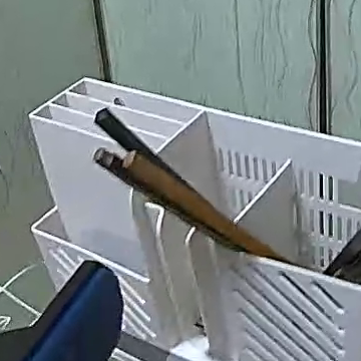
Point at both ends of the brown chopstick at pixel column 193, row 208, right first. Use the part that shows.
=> column 288, row 268 and column 101, row 146
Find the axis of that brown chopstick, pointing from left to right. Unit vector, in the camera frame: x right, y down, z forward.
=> [0.69, 0.47, 0.54]
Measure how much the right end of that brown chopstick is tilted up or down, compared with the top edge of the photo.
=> 33° down
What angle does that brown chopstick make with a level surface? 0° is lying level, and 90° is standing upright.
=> 51°
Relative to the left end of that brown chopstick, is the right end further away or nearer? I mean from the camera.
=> Further away
